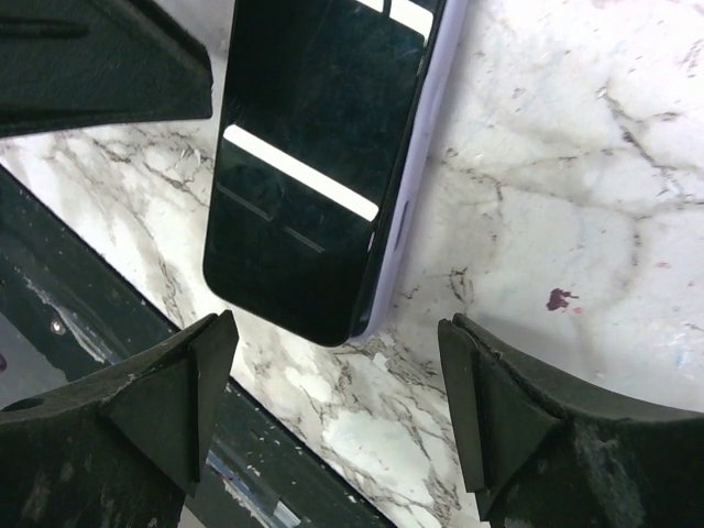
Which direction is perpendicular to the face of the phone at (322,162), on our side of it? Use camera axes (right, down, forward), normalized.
(-0.40, 0.27, -0.87)
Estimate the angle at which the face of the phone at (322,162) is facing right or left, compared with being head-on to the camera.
28° left
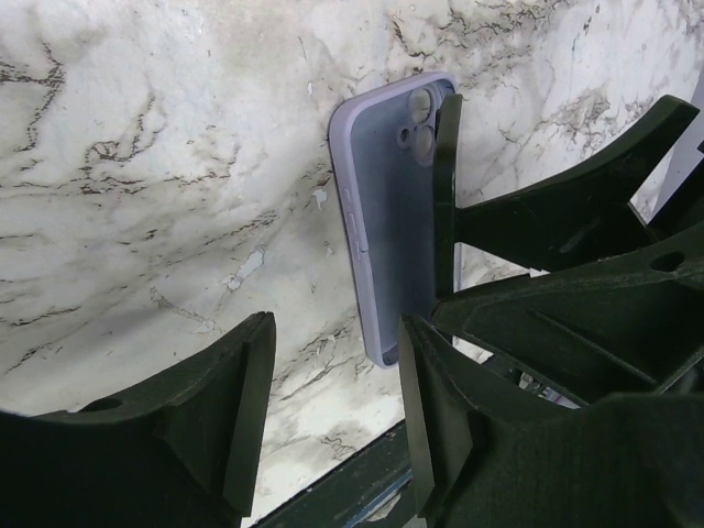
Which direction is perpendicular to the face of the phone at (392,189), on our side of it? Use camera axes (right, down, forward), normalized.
(0.68, 0.28, -0.68)
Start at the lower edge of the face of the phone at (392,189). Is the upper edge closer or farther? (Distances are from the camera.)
closer
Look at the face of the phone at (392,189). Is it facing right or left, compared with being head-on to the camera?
right
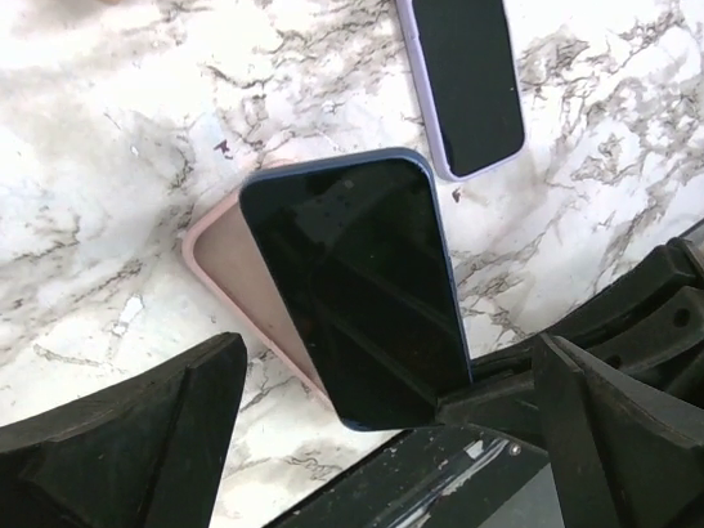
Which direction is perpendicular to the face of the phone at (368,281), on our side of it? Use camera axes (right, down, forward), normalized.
(-0.11, 0.56, -0.82)
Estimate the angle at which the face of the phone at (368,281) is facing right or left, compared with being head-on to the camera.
6° left
